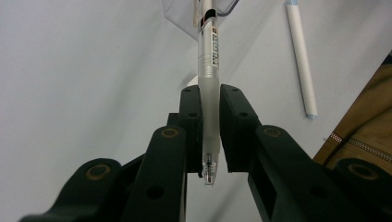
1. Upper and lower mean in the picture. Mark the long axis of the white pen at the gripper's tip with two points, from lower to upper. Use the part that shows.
(212, 184) and (206, 0)
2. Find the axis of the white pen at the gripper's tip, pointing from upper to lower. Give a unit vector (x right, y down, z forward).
[0.03, 0.99, -0.11]
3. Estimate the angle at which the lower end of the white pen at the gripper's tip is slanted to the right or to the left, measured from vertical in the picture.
2 degrees right
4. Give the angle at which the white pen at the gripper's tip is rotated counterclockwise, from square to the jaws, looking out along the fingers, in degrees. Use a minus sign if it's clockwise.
2
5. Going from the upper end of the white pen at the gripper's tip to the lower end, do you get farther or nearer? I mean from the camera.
nearer
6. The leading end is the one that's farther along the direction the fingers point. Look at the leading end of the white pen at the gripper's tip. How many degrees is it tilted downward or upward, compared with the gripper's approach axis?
66 degrees up
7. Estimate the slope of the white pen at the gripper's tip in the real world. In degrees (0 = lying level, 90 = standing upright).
15 degrees
